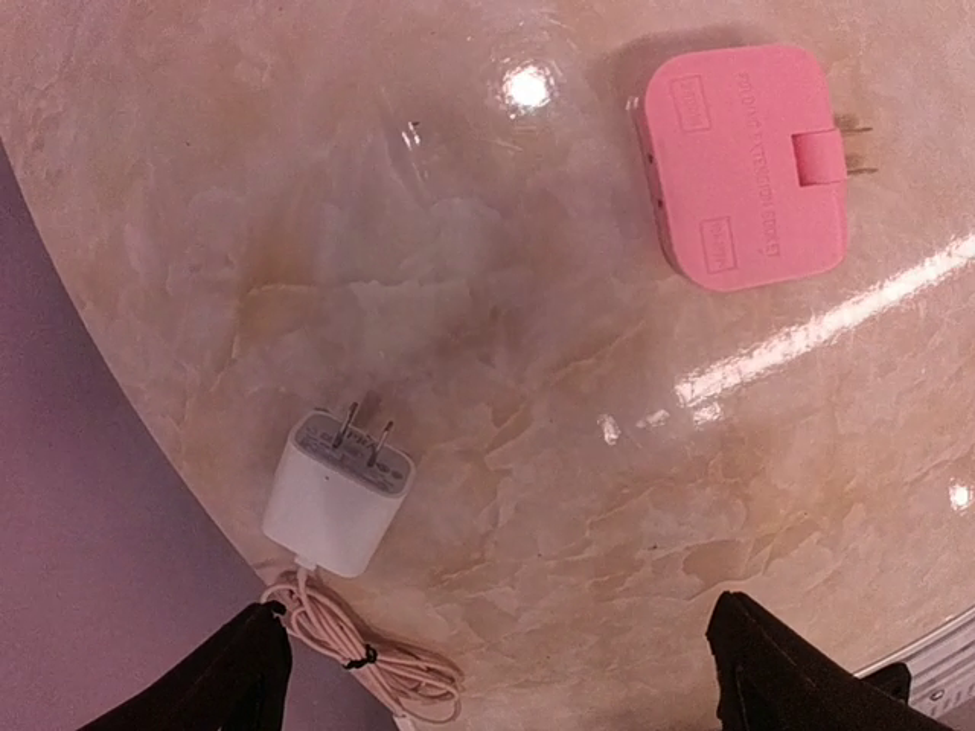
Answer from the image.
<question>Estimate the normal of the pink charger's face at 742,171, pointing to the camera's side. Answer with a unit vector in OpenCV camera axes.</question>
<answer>(-0.09, 0.35, -0.93)</answer>
